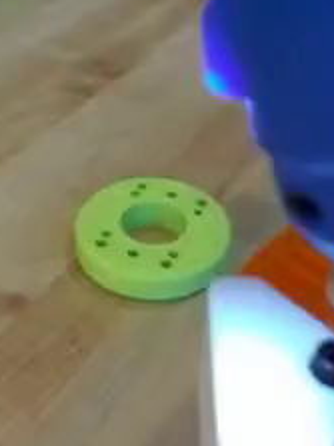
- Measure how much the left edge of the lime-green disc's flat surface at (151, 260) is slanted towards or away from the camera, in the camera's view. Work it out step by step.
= Normal (right, down, forward): (0.07, -0.75, -0.66)
Result: Towards by 4 degrees.
